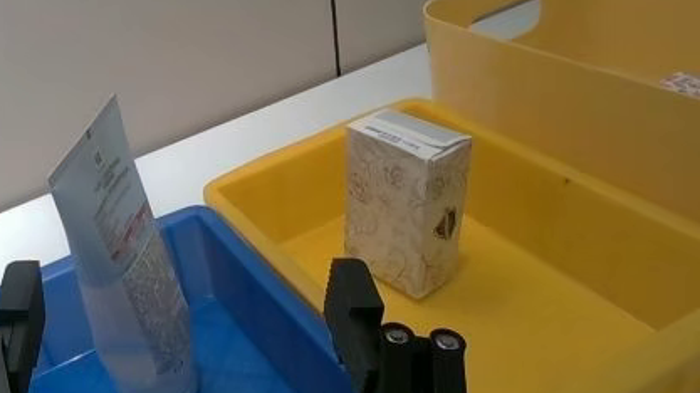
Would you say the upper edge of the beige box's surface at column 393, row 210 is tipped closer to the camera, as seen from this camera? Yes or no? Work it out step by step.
Normal (right, down, forward): [-0.70, 0.38, -0.60]
Result: Yes.
